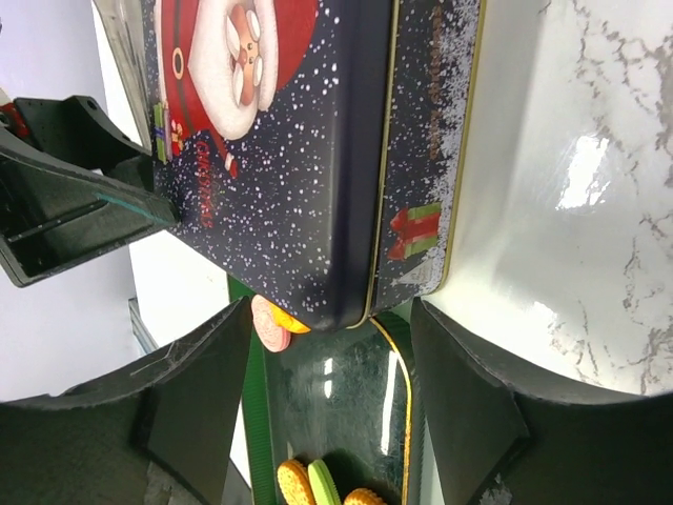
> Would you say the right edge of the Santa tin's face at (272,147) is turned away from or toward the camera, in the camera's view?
toward
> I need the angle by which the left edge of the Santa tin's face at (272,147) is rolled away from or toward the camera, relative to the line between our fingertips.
49 deg away
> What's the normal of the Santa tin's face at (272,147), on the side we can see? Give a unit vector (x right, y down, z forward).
(-0.75, 0.21, -0.63)
